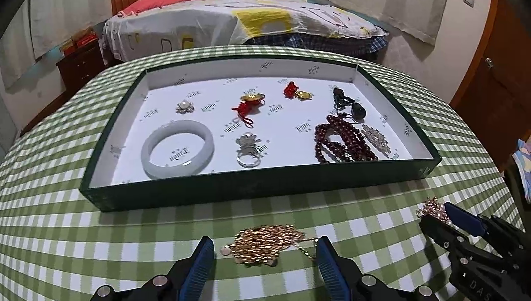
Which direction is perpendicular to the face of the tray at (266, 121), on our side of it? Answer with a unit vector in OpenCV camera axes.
(0.07, -0.70, -0.71)

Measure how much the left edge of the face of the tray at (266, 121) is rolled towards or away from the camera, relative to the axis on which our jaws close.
Towards by 3°

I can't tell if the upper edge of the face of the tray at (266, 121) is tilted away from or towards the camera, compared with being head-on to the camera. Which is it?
Away

